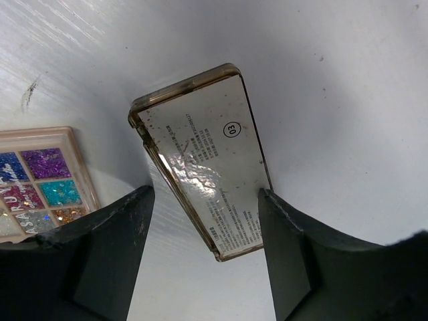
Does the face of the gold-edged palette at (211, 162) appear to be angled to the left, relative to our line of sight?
No

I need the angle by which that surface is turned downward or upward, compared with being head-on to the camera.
Down by 37 deg

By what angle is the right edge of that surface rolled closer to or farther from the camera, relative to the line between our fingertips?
Farther by 10 deg

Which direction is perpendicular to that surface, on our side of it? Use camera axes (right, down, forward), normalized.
x=0.16, y=0.59, z=-0.79

